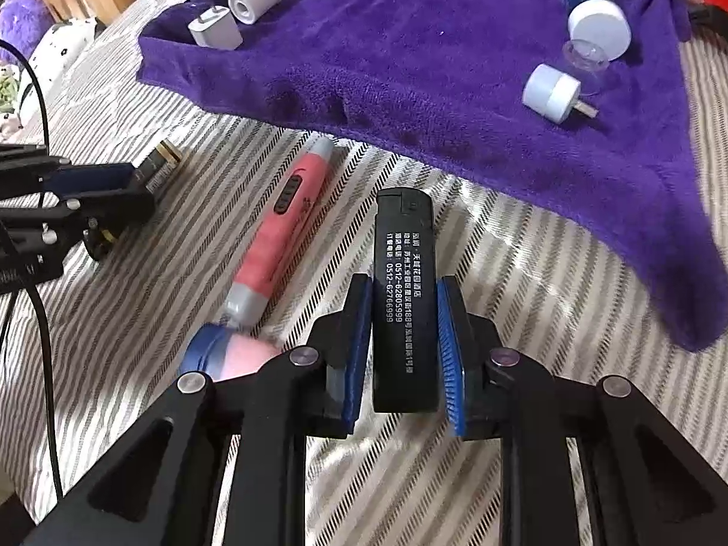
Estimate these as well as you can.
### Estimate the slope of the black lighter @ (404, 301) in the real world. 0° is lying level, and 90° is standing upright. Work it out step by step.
Ends: upper (404, 187); lower (405, 413)
Axis, lower to upper (right, down, forward): [0.04, -0.96, 0.28]
Up: [-0.19, -0.31, -0.93]
Result: 1 deg

